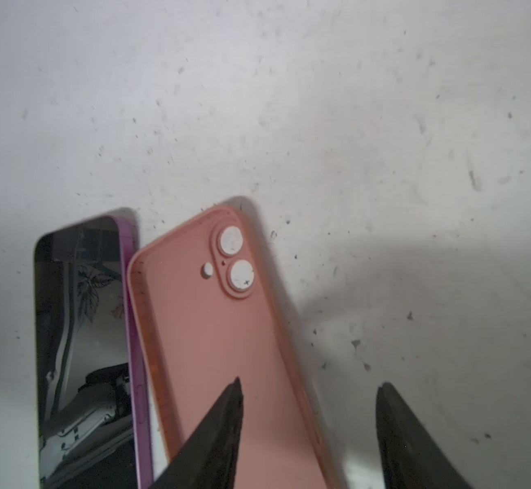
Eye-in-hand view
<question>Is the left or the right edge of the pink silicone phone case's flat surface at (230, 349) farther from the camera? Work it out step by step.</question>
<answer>Normal (right, down, forward): [-0.42, -0.10, -0.90]
Result: Left</answer>
